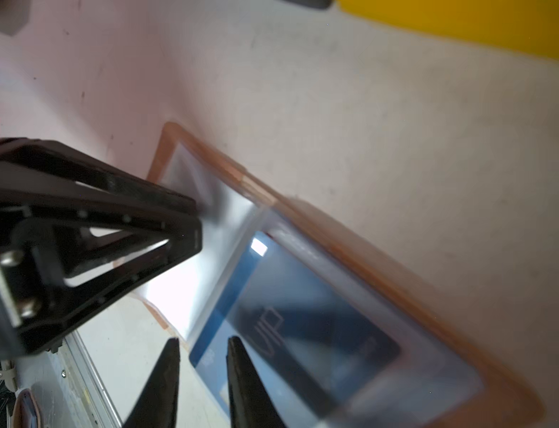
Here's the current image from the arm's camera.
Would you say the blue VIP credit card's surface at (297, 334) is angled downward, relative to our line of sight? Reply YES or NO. YES
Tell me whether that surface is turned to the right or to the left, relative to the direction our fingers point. Left.
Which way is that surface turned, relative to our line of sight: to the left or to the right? Left.
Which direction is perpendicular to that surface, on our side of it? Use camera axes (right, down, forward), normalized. x=-0.36, y=0.07, z=-0.93
